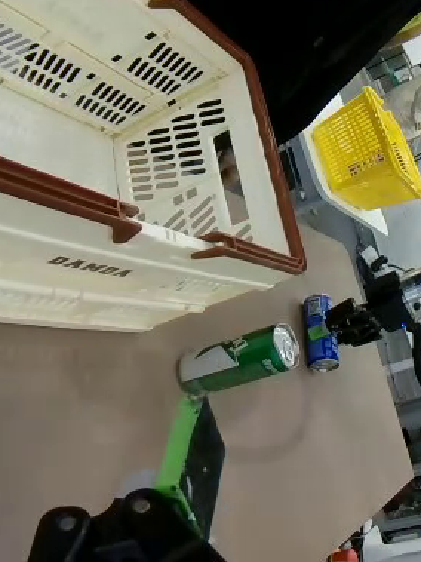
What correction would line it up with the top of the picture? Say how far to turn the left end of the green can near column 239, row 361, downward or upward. turn it upward by 16 degrees
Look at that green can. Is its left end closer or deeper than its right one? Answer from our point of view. deeper
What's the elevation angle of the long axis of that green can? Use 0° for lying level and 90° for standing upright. 88 degrees
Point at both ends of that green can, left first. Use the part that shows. column 179, row 378 and column 298, row 343
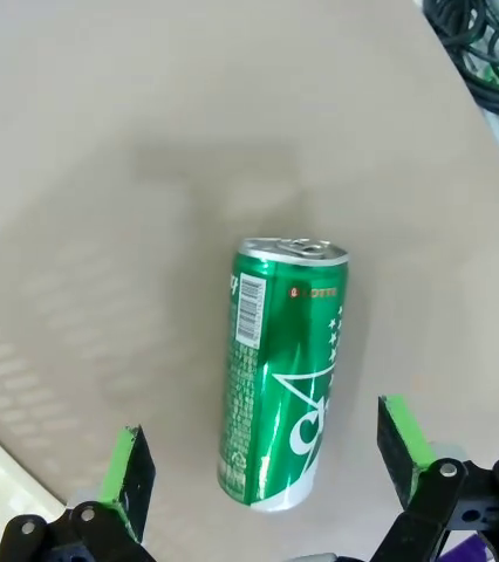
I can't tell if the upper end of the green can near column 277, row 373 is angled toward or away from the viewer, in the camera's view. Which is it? toward the viewer
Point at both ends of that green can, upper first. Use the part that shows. column 290, row 237 and column 261, row 510
